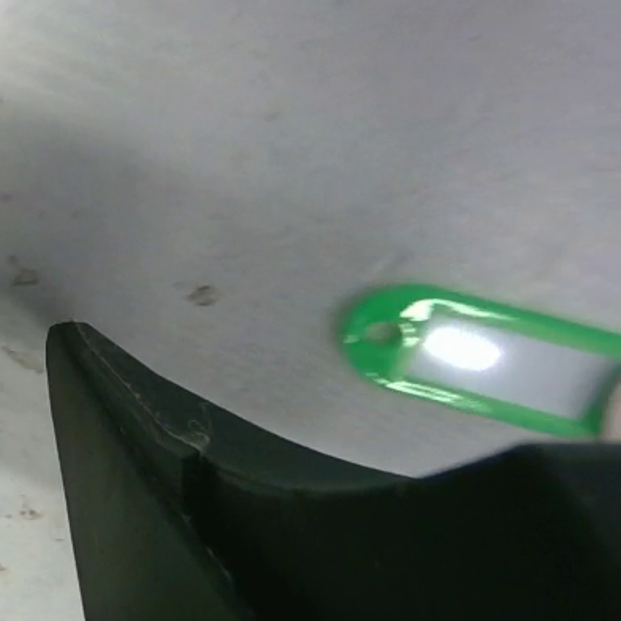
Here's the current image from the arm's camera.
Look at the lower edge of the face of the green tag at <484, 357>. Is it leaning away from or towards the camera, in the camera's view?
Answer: Away.
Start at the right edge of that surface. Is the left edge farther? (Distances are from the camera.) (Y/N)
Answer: N
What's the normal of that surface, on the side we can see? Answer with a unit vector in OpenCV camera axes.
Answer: x=0.07, y=0.55, z=-0.83
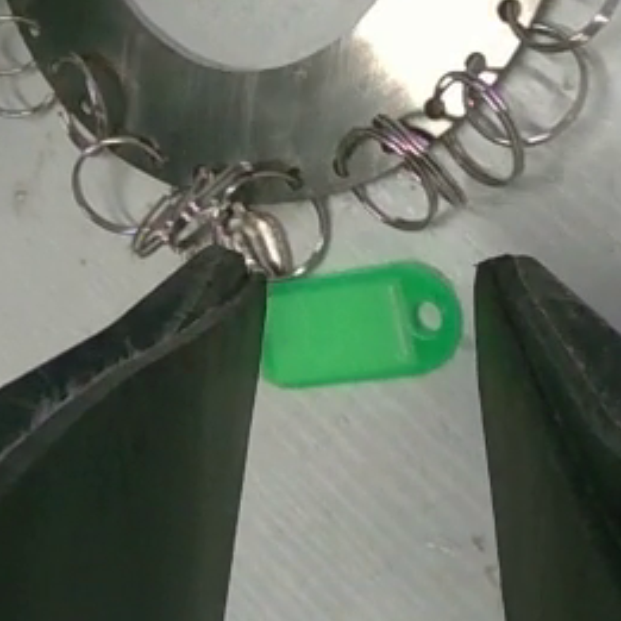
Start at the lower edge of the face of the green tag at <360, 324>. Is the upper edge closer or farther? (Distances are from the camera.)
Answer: Closer.
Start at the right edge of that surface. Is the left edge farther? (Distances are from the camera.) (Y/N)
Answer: Y
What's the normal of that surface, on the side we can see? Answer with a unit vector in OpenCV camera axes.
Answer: x=-0.48, y=0.21, z=-0.85
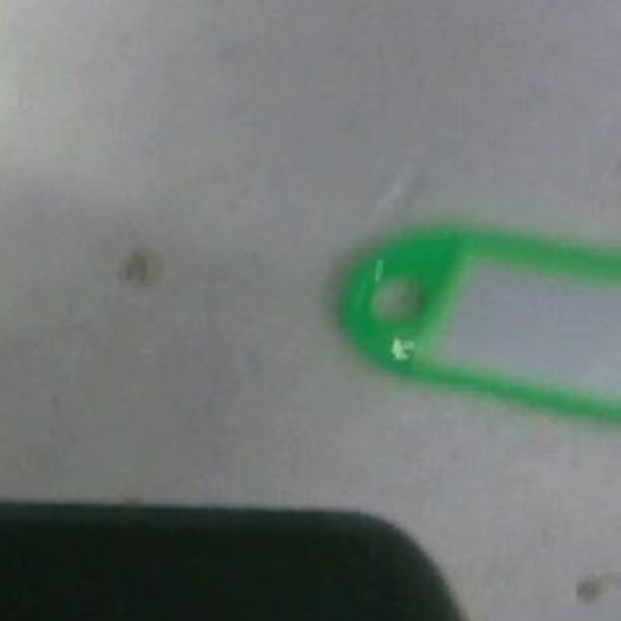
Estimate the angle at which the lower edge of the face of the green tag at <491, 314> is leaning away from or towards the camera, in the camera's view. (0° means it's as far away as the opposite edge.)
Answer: Away by 26 degrees.
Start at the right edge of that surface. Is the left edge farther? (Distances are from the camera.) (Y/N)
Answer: N
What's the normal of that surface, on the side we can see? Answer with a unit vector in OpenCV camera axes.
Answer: x=0.14, y=0.42, z=-0.89
